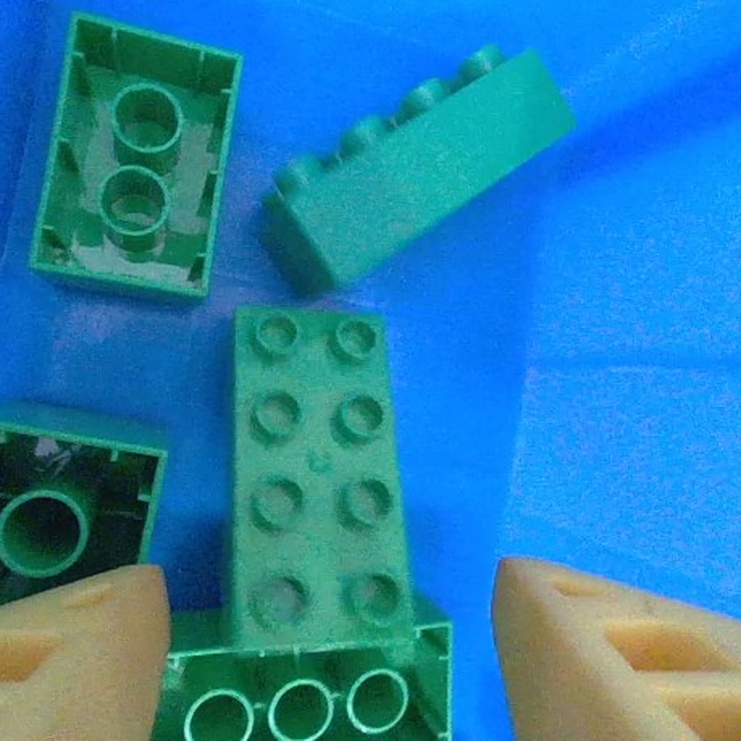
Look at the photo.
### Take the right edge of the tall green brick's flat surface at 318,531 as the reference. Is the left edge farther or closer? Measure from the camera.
Closer.

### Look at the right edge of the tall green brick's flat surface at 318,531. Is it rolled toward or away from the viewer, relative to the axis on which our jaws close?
Away.

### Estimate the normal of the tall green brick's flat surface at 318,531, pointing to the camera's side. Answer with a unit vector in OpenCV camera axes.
(0.32, -0.31, -0.90)

